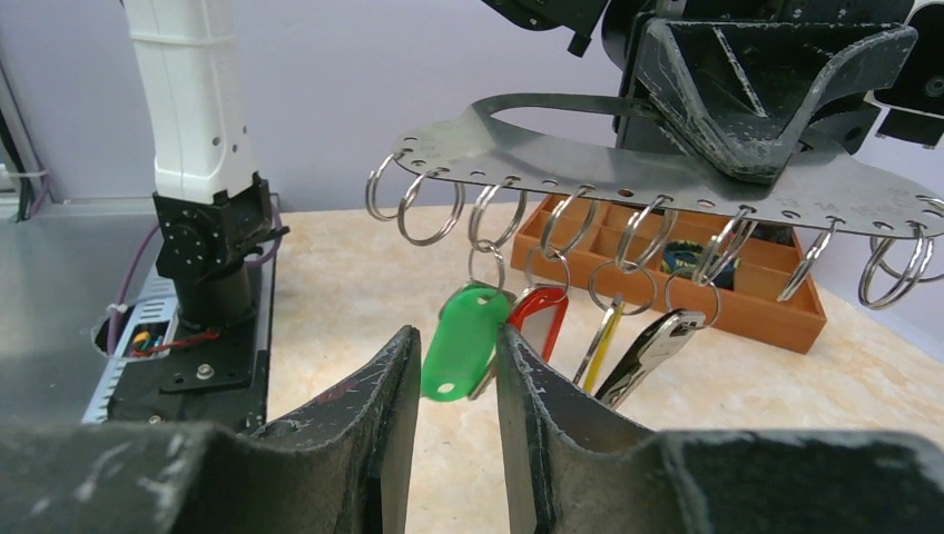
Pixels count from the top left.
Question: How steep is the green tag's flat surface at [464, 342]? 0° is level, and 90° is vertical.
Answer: 83°

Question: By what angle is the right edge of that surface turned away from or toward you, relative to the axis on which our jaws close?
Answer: 5° away from me

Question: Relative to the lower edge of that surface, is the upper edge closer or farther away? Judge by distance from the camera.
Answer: closer

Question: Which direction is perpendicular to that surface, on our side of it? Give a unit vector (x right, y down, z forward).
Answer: x=0.10, y=0.42, z=-0.90

